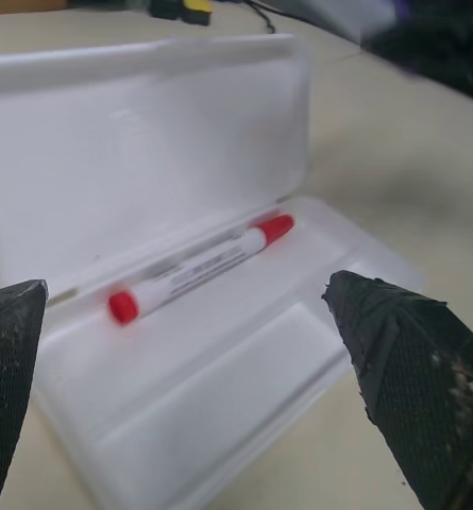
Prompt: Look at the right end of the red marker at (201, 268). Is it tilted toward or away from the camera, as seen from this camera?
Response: Away.

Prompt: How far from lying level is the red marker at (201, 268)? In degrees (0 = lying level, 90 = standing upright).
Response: 0 degrees.

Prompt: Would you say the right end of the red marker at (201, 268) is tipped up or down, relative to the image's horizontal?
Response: Up.

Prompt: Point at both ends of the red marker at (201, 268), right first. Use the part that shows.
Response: (293, 219) and (112, 314)

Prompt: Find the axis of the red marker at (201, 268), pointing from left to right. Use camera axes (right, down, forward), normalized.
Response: [0.65, -0.35, 0.67]

